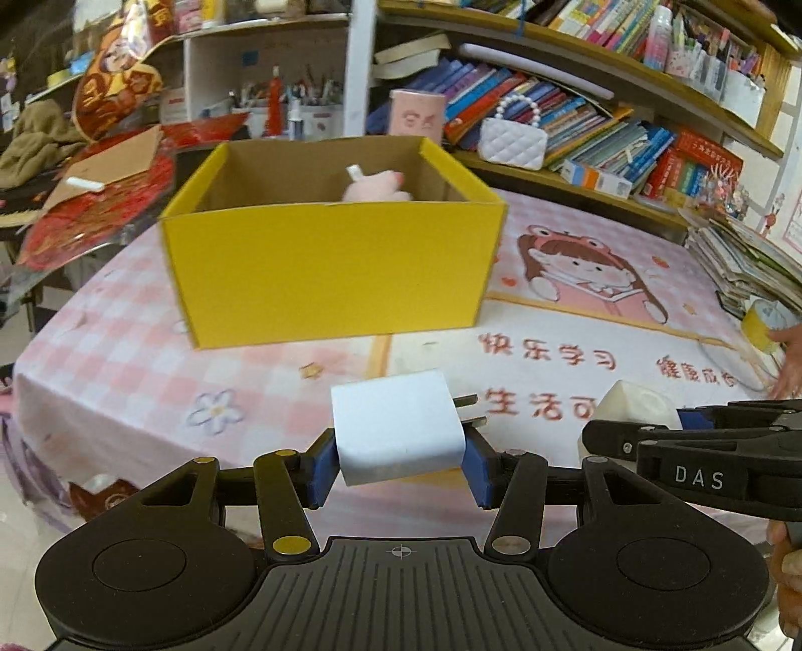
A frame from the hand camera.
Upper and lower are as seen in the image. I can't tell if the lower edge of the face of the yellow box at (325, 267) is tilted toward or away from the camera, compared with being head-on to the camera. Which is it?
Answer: Away
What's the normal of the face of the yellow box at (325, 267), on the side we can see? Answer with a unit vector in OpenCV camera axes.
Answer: [0.22, 0.66, -0.72]
